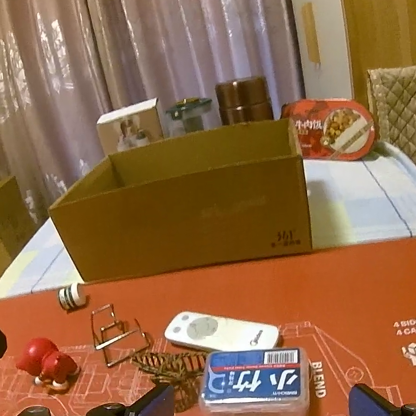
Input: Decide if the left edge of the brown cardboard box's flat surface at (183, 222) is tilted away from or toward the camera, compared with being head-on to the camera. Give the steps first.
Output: Normal (right, down, forward): (-0.14, 0.47, -0.87)
Result: Away
